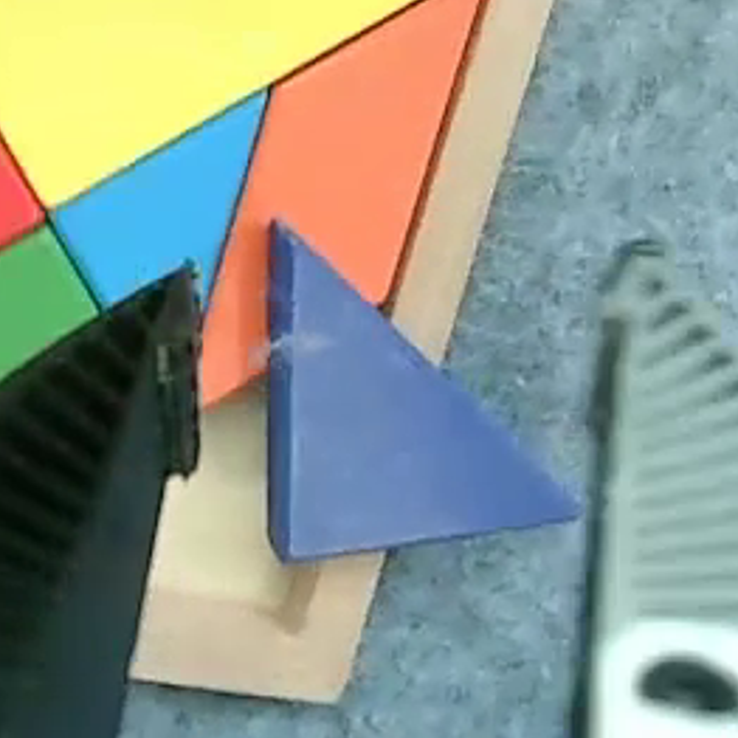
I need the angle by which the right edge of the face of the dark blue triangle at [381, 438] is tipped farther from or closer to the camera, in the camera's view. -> Farther from the camera by 18°
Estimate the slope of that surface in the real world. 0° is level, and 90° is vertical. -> 3°
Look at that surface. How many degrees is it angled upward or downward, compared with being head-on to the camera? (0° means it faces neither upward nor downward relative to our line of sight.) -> Downward by 20°
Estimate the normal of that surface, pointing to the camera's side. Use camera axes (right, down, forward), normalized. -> [0.28, 0.28, -0.92]
